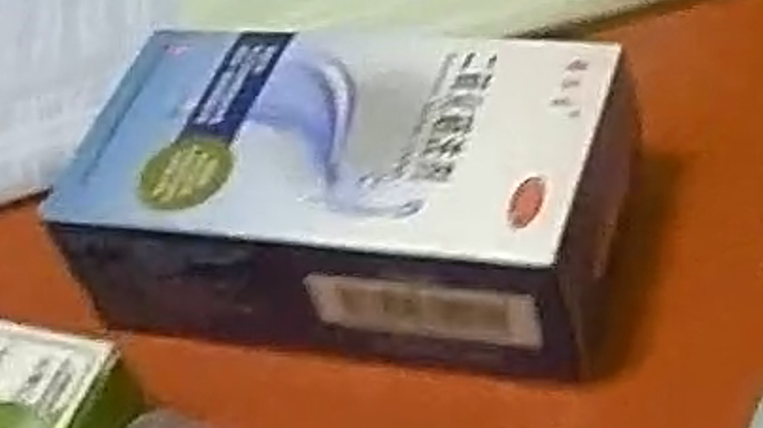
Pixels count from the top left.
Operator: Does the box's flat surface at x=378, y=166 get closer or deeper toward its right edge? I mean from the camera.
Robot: closer
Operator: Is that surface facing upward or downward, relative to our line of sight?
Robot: up
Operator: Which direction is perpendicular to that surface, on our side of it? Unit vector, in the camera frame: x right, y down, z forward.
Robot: x=-0.23, y=-0.67, z=-0.71
